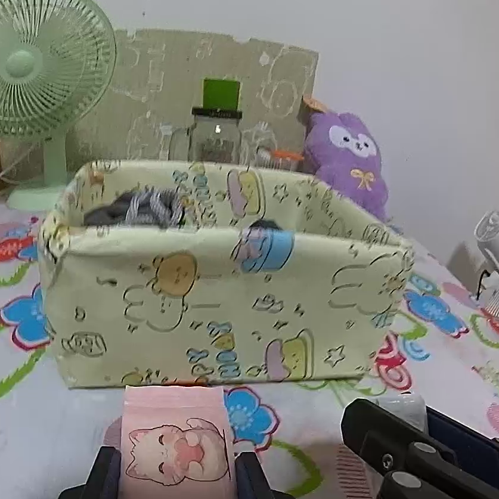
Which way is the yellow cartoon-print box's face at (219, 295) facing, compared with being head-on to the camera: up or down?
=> down
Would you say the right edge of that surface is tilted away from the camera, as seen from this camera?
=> yes
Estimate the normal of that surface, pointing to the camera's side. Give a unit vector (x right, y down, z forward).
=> [0.27, 0.46, -0.85]
